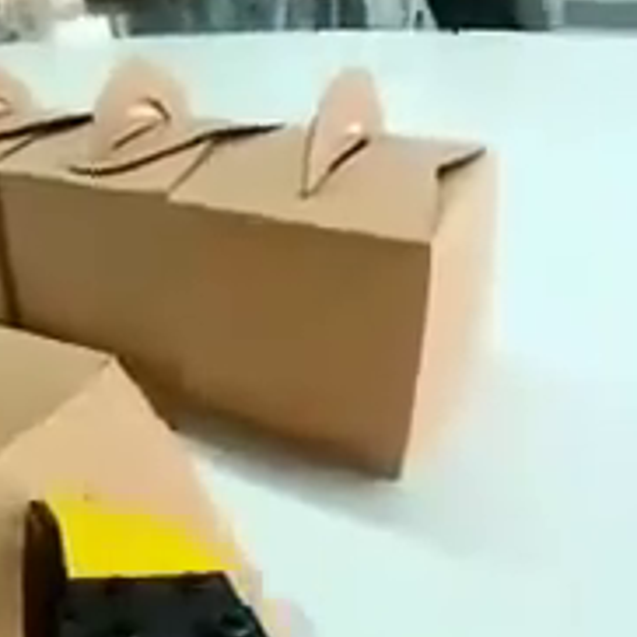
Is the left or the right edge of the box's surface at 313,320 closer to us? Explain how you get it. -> Normal (right, down, forward): [-0.45, 0.42, -0.79]
Result: right
